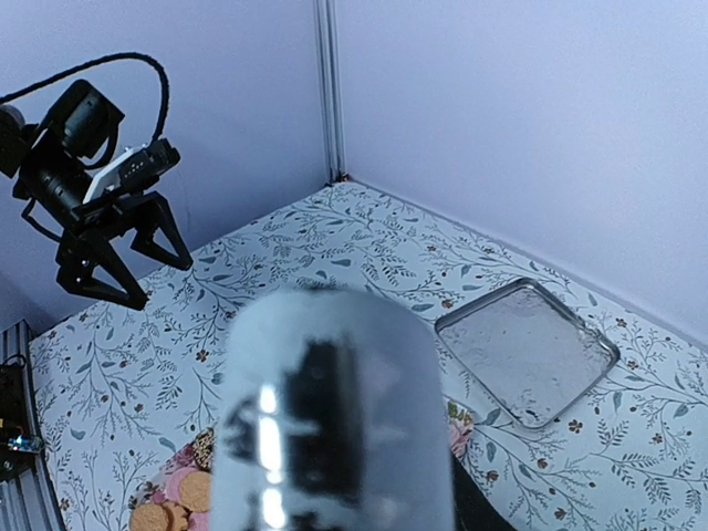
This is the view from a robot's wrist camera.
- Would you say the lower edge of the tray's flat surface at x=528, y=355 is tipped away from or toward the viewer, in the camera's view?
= Toward
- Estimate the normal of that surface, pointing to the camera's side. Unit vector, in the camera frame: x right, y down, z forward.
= (-0.05, -0.80, -0.60)
